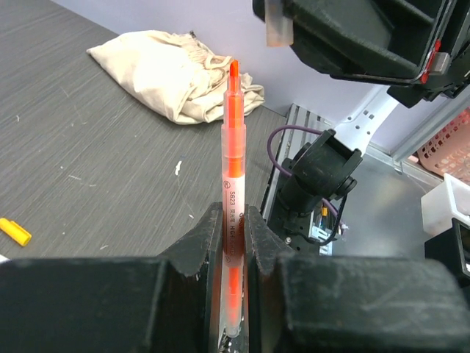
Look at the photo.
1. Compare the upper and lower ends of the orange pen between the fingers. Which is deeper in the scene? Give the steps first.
Ends: upper <235, 60>; lower <232, 336>
Axis, lower to upper (right, down, forward): x=0.01, y=-0.92, z=-0.38
Result: Lower
